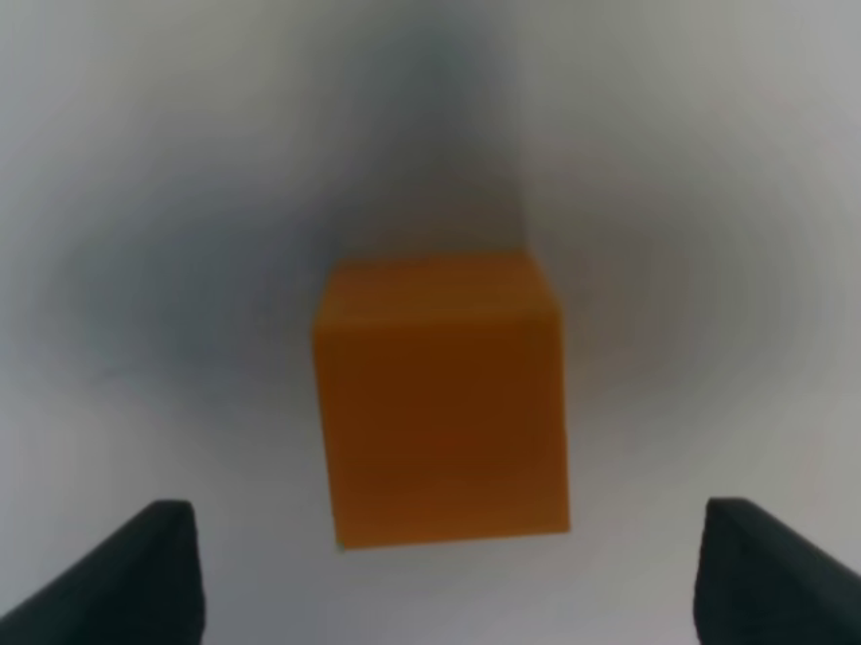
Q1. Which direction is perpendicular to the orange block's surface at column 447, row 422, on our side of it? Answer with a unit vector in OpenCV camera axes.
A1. (0.02, 0.26, -0.97)

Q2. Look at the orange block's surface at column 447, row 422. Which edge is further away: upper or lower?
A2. Lower

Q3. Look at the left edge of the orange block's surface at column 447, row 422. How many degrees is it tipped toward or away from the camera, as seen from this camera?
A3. Toward by 2 deg

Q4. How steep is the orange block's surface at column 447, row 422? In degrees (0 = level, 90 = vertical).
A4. 4 deg

